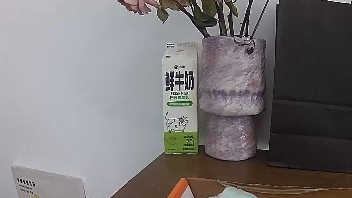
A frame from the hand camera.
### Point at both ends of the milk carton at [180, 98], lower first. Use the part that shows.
[183, 154] and [178, 42]

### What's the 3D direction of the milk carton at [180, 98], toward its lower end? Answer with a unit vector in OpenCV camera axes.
(0.05, 0.99, 0.11)

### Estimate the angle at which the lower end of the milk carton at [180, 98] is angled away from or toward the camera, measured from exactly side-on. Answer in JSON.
{"direction": "away", "degrees": 6}

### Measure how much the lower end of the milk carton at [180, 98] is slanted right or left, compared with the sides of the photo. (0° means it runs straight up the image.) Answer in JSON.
{"direction": "right", "degrees": 2}

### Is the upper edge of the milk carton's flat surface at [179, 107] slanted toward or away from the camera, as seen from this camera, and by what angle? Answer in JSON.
{"direction": "toward", "degrees": 8}

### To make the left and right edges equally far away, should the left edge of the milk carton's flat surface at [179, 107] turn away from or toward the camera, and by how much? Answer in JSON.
{"turn": "toward", "degrees": 7}

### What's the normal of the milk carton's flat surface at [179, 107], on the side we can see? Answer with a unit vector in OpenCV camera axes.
(-0.14, 0.12, -0.98)

